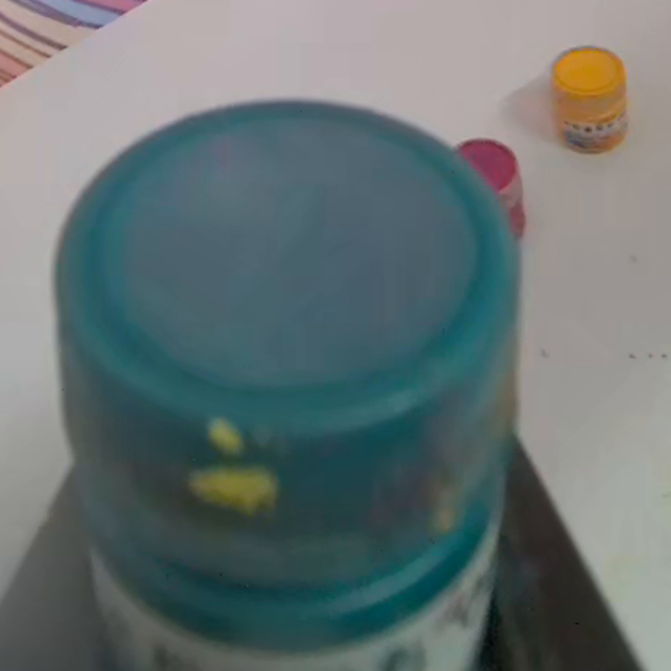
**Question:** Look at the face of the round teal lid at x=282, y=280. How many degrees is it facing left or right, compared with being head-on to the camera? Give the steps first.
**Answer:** Normal (right, down, forward): [0.00, -0.70, -0.71]
Result: left by 3 deg

